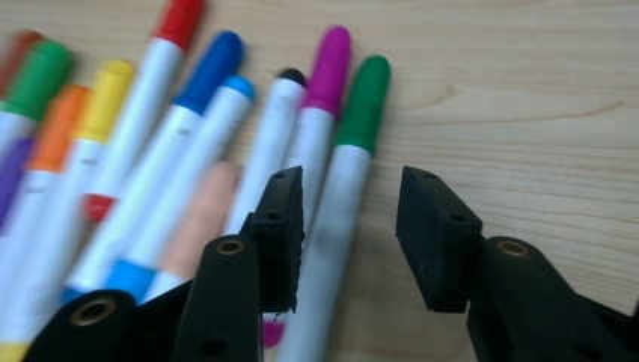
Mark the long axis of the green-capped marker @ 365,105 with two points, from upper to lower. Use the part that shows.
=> 379,55 and 353,151
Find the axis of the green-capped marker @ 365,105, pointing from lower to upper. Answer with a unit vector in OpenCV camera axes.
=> [0.27, -0.89, 0.35]
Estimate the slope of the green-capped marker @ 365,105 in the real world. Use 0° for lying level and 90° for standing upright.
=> 3°
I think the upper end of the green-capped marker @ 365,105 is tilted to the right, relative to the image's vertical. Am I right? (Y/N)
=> Y
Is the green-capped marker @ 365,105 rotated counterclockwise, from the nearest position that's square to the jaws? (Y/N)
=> N
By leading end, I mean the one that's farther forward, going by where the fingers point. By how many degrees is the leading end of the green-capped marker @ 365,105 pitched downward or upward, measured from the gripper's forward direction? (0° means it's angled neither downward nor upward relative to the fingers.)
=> up by 51°
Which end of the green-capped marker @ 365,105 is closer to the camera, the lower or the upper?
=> lower
